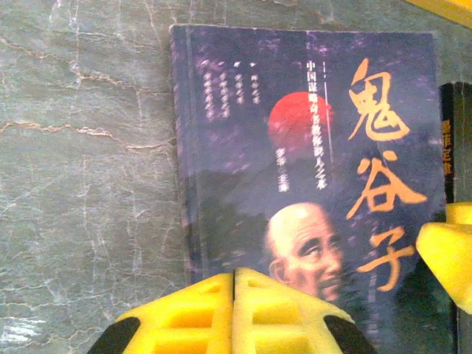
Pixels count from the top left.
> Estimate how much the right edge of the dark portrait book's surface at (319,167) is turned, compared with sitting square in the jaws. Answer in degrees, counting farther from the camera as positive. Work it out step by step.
Normal (right, down, forward): x=0.23, y=-0.04, z=-0.97
Line between the fingertips: x=1.00, y=-0.02, z=-0.01
Result: 14
